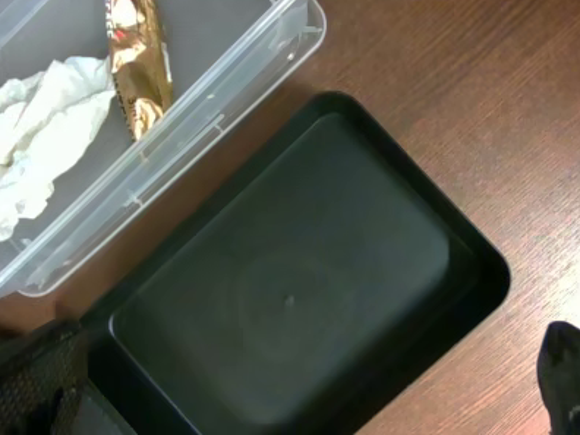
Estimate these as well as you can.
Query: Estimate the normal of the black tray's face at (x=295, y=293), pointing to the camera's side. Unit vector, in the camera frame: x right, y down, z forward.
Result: (-0.12, 0.07, -0.99)
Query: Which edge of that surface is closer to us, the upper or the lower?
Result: upper
